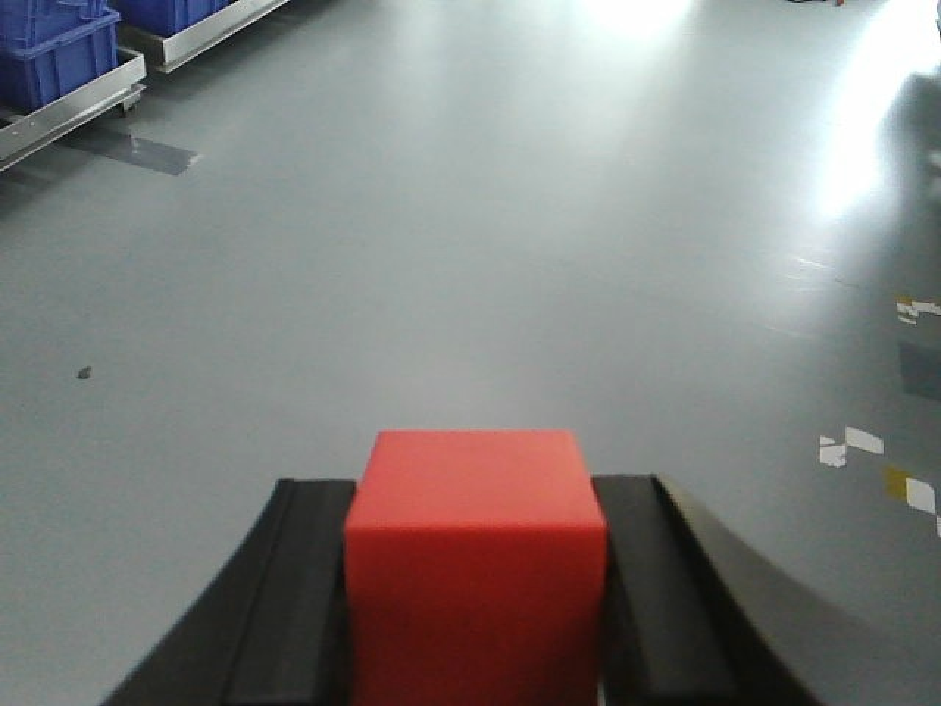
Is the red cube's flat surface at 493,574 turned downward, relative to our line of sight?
Yep.

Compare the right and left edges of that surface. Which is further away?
Right.

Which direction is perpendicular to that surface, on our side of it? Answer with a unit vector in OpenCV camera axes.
(0.08, 0.39, -0.92)

